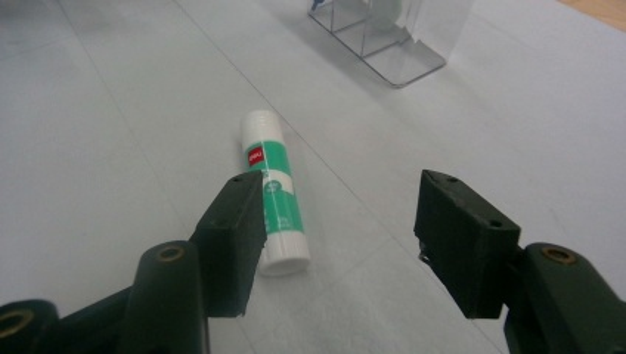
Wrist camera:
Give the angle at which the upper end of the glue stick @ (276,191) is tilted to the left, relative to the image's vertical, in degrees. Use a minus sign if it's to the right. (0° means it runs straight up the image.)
12
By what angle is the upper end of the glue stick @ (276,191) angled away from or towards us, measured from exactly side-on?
32 degrees away
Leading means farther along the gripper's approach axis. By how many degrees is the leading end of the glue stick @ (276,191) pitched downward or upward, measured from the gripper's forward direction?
40 degrees up
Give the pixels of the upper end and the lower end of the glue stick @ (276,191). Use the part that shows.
(259,110) and (292,273)
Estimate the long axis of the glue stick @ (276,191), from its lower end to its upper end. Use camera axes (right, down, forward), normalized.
(-0.23, -0.82, 0.52)
